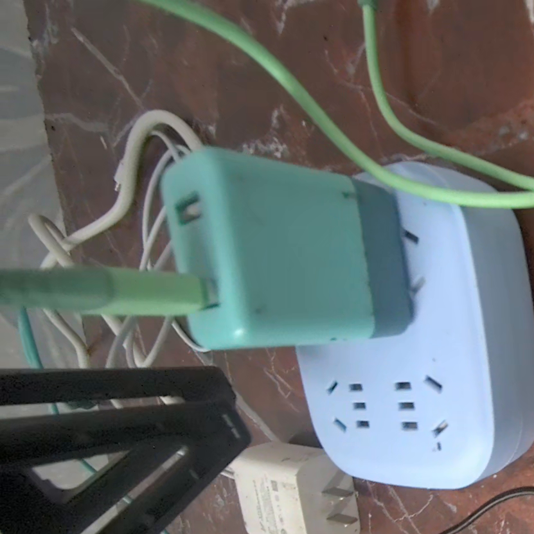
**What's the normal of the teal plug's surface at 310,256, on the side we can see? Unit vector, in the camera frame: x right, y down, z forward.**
[0.43, -0.16, -0.89]

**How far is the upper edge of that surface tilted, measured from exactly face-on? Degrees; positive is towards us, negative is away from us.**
-11

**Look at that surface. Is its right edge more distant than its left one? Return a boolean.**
true

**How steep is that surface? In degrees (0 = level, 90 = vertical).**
90°

